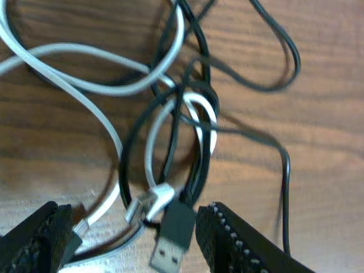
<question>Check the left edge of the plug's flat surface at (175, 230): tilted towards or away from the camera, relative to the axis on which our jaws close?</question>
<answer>Towards</answer>
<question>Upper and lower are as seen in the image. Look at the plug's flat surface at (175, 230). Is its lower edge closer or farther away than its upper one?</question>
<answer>Closer</answer>
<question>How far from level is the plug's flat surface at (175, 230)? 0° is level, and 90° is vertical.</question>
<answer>36 deg</answer>
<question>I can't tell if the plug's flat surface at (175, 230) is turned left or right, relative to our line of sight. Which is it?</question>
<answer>Right</answer>
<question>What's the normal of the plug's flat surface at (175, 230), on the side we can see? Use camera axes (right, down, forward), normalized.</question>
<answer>x=0.38, y=-0.56, z=-0.74</answer>
